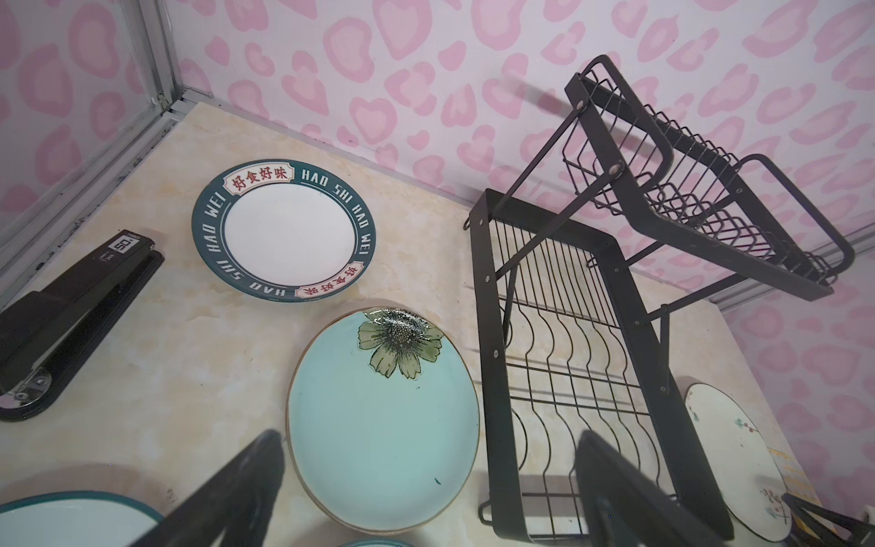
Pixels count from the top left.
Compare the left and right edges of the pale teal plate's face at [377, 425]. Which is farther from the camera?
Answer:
The right edge
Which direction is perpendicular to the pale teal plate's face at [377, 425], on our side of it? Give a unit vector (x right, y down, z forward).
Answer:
(0.37, -0.47, -0.80)
